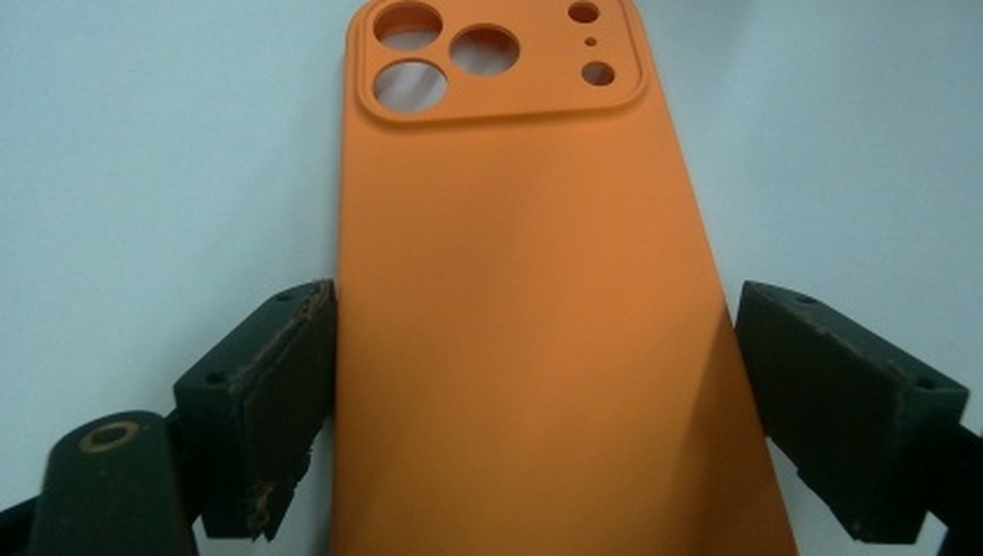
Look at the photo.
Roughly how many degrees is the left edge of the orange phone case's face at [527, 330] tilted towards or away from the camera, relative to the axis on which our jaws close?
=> 0°.
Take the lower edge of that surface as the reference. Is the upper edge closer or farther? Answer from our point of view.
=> Farther.
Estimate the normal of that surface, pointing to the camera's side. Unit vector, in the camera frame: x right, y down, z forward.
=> [0.01, -0.36, -0.93]
